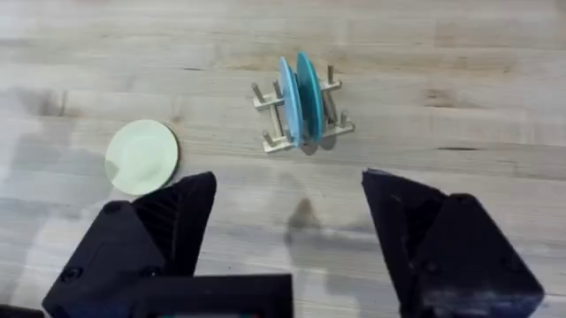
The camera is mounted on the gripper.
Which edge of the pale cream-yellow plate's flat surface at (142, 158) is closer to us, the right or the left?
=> right
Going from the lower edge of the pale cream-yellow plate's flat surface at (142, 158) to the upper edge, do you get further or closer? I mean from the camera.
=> further
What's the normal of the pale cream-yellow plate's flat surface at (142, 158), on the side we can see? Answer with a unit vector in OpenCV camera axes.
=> x=-0.15, y=-0.19, z=-0.97
